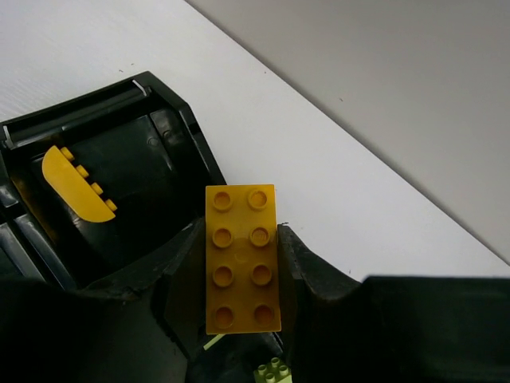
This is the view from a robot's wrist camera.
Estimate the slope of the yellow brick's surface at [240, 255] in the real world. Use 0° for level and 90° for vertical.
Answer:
29 degrees
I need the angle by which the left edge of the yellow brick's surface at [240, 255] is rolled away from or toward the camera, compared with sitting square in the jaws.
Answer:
3 degrees toward the camera
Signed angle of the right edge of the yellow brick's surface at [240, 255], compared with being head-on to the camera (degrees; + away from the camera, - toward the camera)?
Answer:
0
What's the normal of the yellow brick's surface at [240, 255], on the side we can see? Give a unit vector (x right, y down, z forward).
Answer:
(0.05, -0.27, -0.96)
